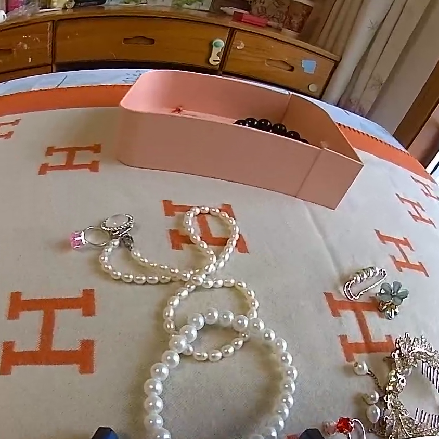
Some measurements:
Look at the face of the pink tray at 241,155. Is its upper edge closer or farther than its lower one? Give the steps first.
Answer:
Normal (right, down, forward): [0.00, 0.65, -0.76]
Result: closer
